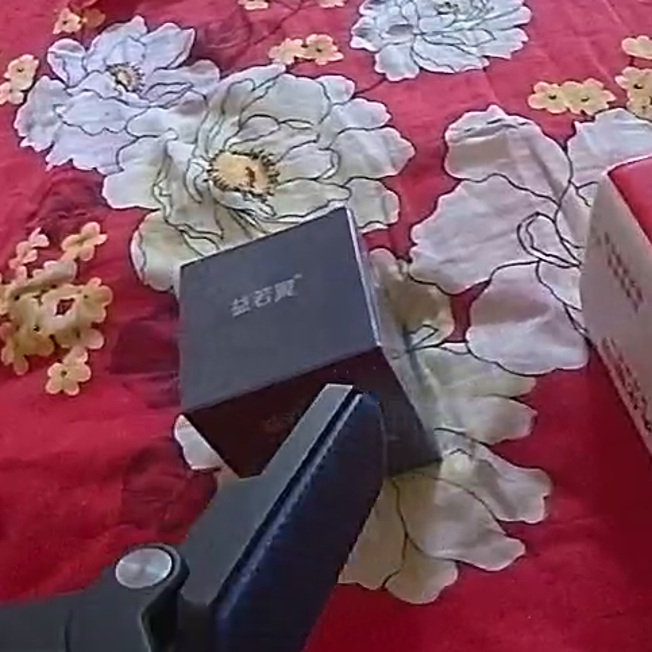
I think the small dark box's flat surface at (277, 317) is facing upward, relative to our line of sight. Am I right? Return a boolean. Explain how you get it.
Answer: Normal (right, down, forward): [-0.35, -0.61, -0.71]
Result: true
